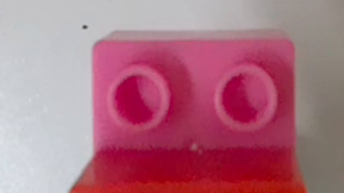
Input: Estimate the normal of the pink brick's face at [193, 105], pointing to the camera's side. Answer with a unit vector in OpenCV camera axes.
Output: (-0.12, 0.11, -0.99)
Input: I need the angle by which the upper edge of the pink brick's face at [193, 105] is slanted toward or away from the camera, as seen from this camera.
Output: Toward the camera by 7°.
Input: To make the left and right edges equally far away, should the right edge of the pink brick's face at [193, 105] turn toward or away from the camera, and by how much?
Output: Turn it away from the camera by 6°.
